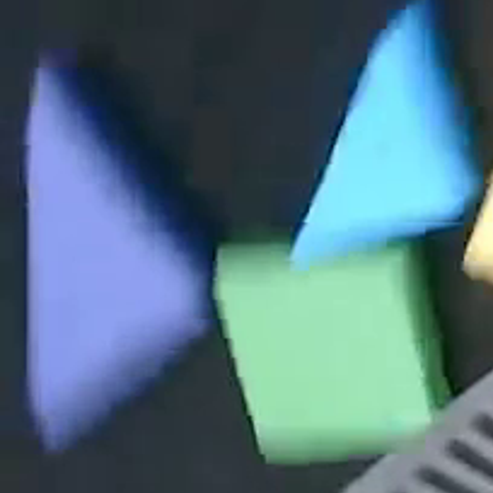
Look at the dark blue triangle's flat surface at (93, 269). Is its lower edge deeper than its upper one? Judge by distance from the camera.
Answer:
yes
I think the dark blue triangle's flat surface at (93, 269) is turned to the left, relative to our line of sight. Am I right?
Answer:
yes
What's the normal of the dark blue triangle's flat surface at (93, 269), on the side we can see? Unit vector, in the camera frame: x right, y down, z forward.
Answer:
x=-0.50, y=0.38, z=-0.78
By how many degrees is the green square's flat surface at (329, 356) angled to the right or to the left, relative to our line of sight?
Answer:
28° left
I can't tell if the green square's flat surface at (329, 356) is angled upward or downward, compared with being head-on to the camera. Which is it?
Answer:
down
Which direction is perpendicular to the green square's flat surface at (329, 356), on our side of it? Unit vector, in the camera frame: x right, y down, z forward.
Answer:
x=-0.47, y=0.39, z=-0.79
